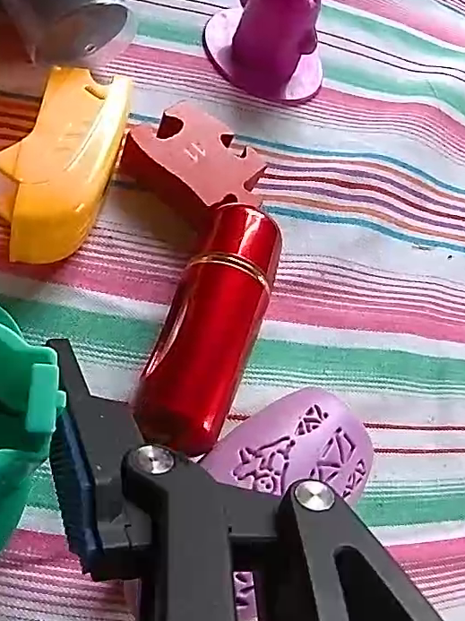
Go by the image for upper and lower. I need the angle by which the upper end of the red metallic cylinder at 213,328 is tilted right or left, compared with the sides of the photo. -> 19° right
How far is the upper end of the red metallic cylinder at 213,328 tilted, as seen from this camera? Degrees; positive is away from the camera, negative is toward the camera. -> 27
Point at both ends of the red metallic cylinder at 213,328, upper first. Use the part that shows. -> 248,206 and 167,447
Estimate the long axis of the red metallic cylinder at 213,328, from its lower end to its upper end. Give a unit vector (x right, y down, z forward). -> x=0.26, y=-0.84, z=0.47
